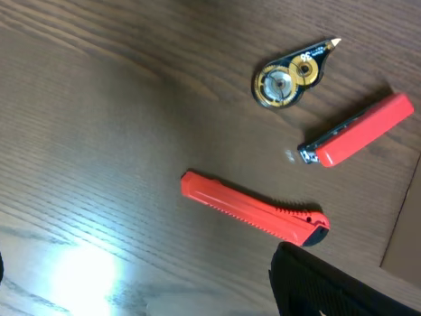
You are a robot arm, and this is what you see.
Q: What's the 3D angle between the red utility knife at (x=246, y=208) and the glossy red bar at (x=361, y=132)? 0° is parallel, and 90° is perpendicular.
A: 56°
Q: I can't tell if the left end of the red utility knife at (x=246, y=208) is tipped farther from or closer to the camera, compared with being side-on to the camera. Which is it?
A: closer to the camera
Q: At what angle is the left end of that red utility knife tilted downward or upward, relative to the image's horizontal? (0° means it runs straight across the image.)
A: upward by 23°
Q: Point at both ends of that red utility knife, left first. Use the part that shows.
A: (x=181, y=180) and (x=325, y=240)
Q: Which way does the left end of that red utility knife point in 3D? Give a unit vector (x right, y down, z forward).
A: (-0.90, -0.38, -0.19)
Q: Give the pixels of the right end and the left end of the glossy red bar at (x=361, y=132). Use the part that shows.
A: (x=409, y=97) and (x=320, y=162)
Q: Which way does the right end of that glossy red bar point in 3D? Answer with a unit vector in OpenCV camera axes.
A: (0.78, -0.55, 0.31)
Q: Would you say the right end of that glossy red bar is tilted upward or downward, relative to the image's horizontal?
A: upward
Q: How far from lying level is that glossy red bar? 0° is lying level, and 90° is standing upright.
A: 6°
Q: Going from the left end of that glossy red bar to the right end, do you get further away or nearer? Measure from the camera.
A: further away
